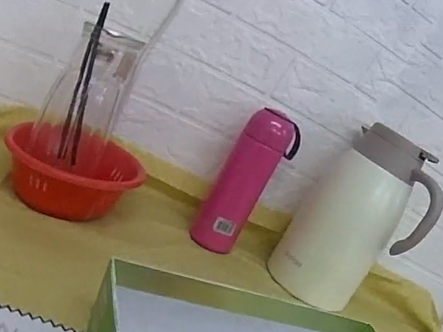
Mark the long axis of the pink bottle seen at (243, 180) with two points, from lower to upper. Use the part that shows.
(206, 248) and (282, 114)

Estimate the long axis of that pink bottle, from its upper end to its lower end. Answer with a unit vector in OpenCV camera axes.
x=-0.47, y=0.87, z=0.15

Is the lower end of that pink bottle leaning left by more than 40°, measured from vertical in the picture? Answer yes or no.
no

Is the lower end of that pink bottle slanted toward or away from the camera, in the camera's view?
away

